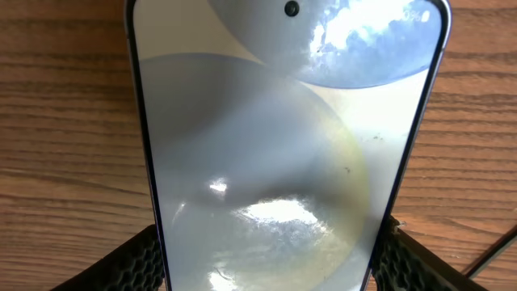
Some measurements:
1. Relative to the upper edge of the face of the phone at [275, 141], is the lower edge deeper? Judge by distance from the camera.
yes
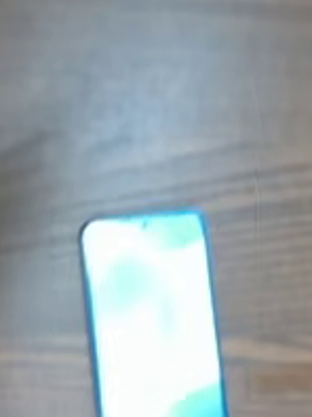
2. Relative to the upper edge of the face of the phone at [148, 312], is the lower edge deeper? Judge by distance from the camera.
yes
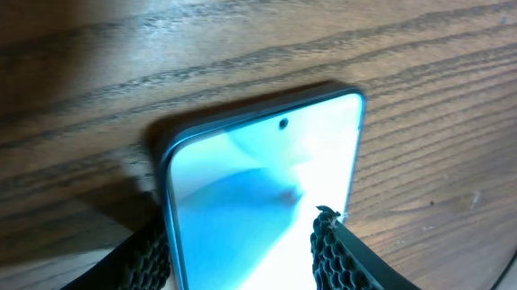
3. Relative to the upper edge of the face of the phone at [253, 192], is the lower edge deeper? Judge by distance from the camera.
yes
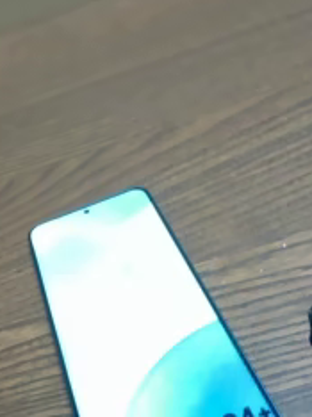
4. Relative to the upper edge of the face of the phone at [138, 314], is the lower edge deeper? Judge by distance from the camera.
no
